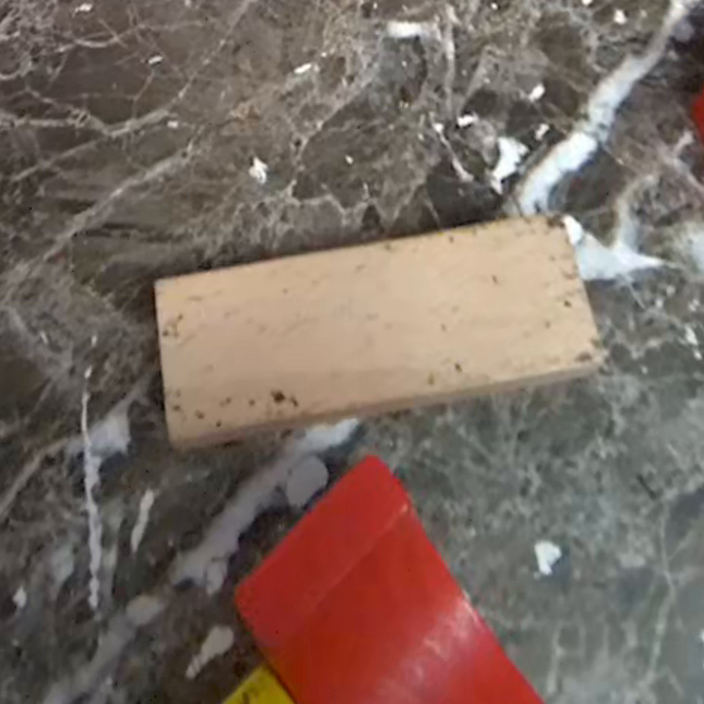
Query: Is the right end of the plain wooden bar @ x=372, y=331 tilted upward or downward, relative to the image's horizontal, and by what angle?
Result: 11 deg upward.
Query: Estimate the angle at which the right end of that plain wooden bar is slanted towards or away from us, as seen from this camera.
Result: 5 deg away from us.
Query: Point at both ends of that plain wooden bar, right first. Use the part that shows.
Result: x=588, y=289 and x=159, y=373
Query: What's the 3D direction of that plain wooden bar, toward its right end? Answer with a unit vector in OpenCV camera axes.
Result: [0.98, -0.18, 0.07]
